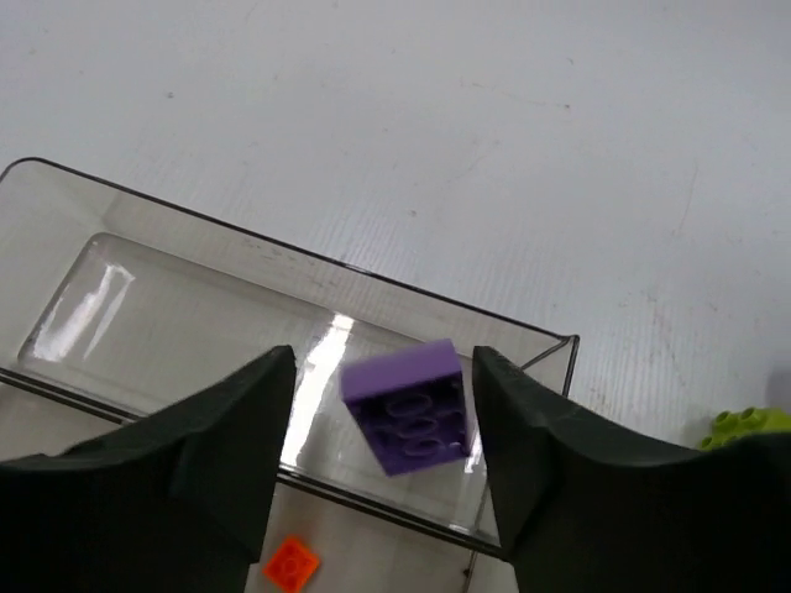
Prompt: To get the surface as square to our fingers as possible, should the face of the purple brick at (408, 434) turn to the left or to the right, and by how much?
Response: Turn it left by 10°.

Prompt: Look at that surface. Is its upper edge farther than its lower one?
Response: Nope.

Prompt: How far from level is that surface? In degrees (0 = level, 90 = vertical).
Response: 68°.

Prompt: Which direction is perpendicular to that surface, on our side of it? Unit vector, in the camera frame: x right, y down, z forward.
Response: (0.17, 0.74, -0.65)

